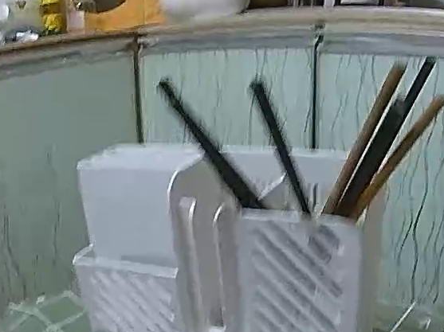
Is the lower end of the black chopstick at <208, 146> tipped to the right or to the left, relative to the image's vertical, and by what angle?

37 degrees right

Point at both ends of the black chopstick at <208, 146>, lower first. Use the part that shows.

<258, 212> and <159, 81>

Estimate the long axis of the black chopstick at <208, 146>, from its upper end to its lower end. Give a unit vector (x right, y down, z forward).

x=0.60, y=0.80, z=0.03

